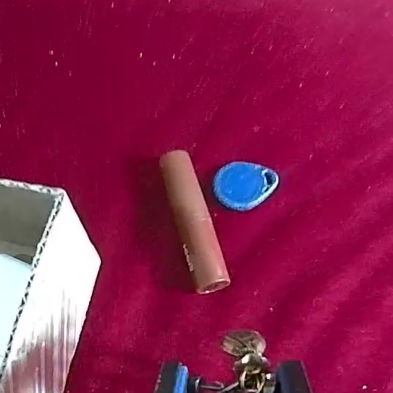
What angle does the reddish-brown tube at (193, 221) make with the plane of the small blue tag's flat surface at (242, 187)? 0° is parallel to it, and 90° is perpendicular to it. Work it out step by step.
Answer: Ends: upper (172, 151); lower (215, 291)
Axis, lower to upper (right, down, forward): (-0.27, -0.86, 0.44)
Other normal: (-0.05, -0.42, -0.91)
Result: 1 deg.
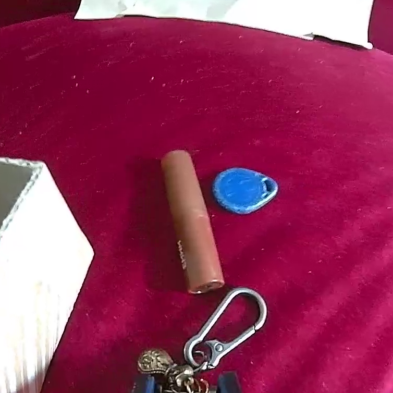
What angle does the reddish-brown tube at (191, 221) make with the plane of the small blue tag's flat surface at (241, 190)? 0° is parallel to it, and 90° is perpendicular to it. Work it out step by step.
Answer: Ends: upper (175, 150); lower (206, 292)
Axis, lower to upper (right, down, forward): (-0.19, -0.83, 0.52)
Other normal: (-0.02, -0.51, -0.86)
Result: 1 deg.
